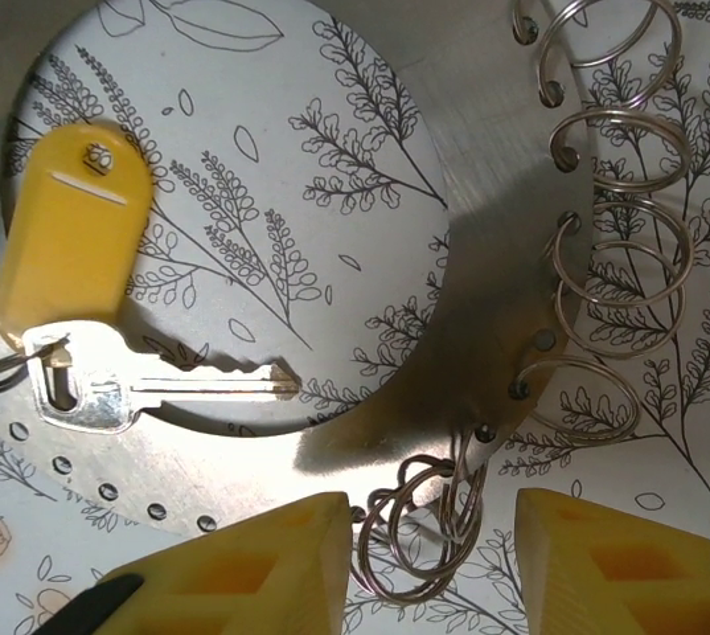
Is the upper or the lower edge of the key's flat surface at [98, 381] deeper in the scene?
lower
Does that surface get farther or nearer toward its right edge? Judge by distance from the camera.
nearer
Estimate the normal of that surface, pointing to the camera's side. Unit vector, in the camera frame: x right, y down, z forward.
[-0.15, 0.37, -0.92]
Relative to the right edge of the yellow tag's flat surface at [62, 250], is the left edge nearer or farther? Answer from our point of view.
farther
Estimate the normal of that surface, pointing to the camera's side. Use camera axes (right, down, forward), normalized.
[-0.11, 0.21, -0.97]
